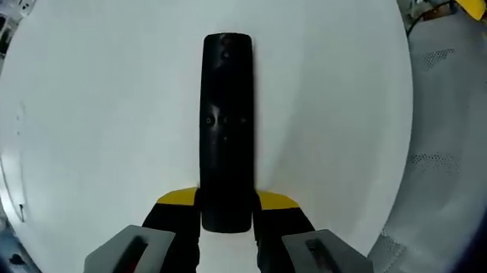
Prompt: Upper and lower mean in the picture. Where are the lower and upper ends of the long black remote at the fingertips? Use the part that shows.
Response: (227, 232) and (229, 33)

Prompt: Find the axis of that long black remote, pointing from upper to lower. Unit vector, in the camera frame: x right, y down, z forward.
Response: (-0.01, 1.00, 0.08)

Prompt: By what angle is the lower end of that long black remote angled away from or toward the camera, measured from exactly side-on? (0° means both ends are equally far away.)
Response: 5° away

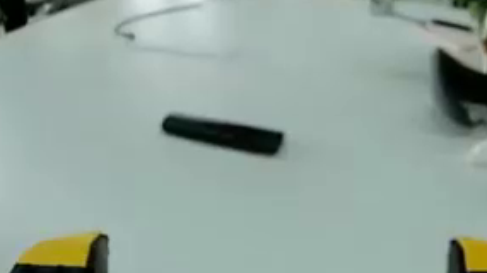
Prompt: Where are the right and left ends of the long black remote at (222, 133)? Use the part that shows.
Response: (282, 143) and (163, 122)

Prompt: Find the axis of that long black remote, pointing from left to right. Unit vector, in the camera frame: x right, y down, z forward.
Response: (0.94, 0.16, -0.32)

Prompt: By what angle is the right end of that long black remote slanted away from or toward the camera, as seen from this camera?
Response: 22° toward

